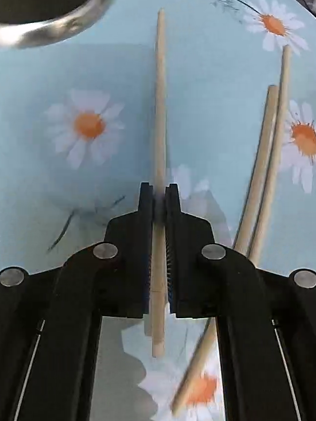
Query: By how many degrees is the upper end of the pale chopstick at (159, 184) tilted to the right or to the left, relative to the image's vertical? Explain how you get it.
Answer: Ends: upper (160, 9); lower (157, 357)
Result: right by 1 degree
